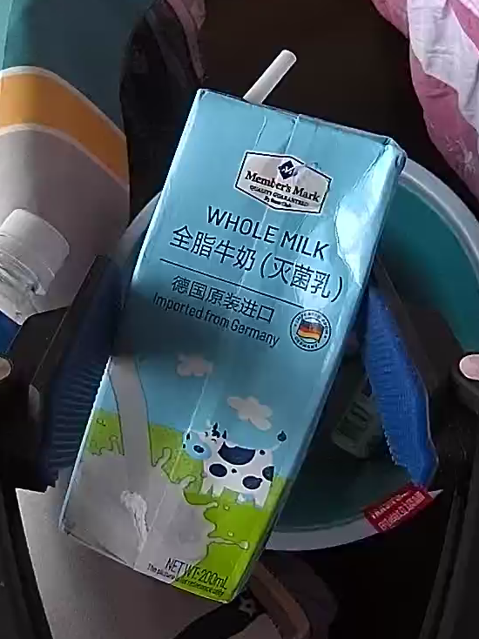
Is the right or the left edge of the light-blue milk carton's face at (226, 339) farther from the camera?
the left edge
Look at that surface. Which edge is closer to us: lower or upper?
the upper edge
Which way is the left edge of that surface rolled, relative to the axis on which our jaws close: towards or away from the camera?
away
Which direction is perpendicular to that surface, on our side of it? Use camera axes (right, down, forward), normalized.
(-0.15, 0.19, -0.97)
